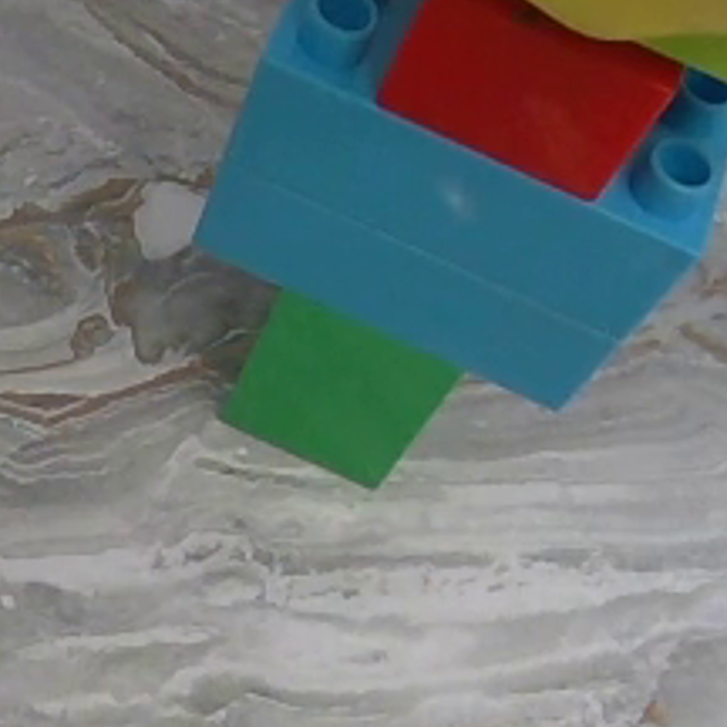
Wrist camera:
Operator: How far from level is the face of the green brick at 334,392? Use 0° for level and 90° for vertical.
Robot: 88°
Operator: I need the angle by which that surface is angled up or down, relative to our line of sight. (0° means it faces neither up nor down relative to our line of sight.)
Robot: Down by 48°
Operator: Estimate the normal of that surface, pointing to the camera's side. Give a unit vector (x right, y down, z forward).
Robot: (-0.25, 0.70, -0.66)
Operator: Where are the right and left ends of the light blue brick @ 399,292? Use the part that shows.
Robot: 596,382 and 206,206
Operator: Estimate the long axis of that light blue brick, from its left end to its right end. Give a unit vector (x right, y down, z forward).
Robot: (0.90, 0.42, 0.05)
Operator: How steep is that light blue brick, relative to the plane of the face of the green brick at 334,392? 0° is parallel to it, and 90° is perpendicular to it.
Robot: 2°
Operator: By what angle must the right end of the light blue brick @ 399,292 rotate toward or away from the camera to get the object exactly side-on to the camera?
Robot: Turn it toward the camera by 3°
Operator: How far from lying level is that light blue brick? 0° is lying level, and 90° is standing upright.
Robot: 2°
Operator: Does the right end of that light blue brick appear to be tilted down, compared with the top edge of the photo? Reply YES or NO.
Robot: YES
